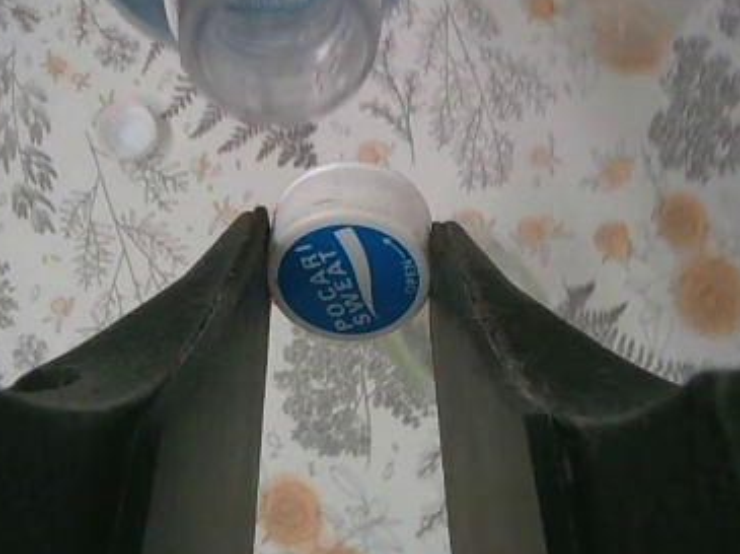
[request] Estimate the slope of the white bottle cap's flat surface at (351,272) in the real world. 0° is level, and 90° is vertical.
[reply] 46°
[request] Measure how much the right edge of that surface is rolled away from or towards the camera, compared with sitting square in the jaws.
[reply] 0°
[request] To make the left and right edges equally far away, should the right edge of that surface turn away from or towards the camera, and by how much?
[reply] turn it 1° away from the camera
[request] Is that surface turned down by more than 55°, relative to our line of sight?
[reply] no
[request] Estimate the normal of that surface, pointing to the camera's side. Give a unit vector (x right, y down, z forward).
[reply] [0.00, 0.62, -0.78]
